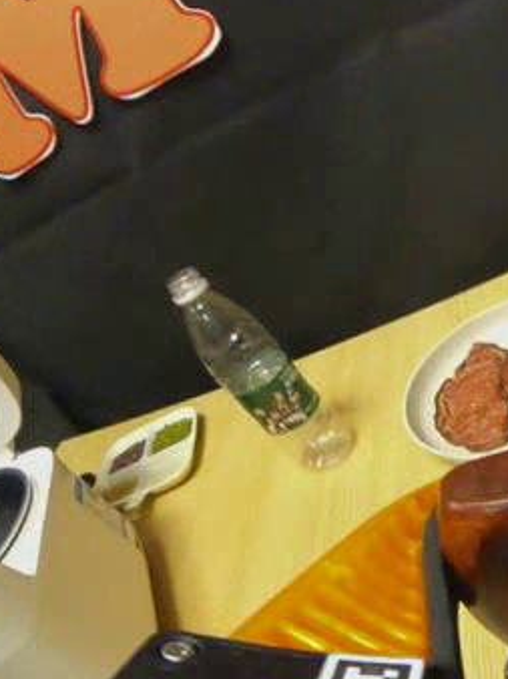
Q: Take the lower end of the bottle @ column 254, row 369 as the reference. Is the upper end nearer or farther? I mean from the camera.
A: nearer
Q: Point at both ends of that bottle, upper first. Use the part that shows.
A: column 174, row 274 and column 342, row 459
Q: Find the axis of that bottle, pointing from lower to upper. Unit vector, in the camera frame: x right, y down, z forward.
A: [-0.59, -0.77, -0.25]
